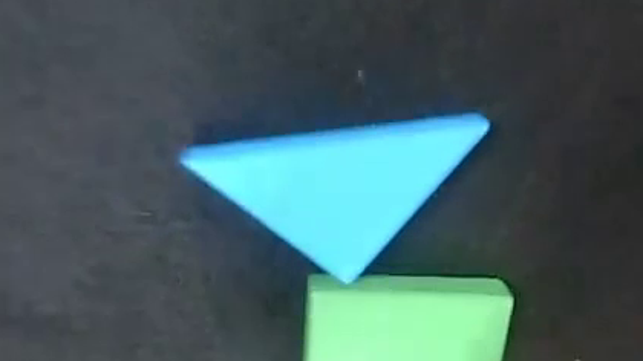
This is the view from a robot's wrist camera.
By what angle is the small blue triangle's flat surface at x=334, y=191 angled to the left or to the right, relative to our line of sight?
1 deg right

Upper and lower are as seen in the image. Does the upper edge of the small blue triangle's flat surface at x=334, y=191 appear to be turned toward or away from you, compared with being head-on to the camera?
toward

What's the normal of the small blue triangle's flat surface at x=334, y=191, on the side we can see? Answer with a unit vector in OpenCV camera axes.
(0.00, 0.33, -0.95)

